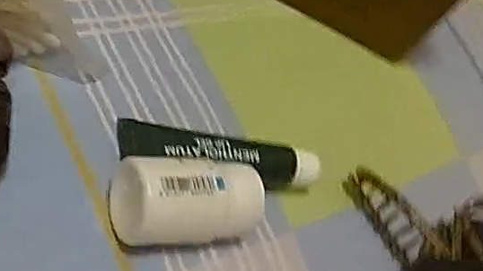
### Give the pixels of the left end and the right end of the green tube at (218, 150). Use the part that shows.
(115, 130) and (320, 171)

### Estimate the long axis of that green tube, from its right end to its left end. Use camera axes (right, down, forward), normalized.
x=-0.91, y=-0.18, z=-0.37

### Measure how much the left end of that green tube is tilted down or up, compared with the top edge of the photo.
up by 11 degrees

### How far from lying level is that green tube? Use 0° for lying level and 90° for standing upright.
8 degrees

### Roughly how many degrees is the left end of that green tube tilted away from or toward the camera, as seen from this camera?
toward by 21 degrees

